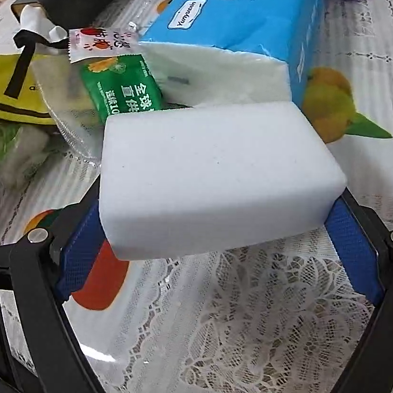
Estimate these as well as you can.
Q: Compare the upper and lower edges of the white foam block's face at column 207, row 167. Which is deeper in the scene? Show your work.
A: Normal (right, down, forward): x=0.01, y=-0.59, z=-0.81
Result: the upper edge
